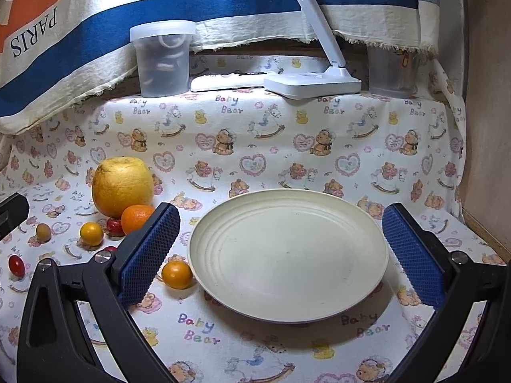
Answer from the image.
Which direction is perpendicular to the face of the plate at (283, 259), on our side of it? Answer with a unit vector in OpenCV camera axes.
x=-0.04, y=-0.85, z=-0.53
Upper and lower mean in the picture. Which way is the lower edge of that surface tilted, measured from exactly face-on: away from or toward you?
toward
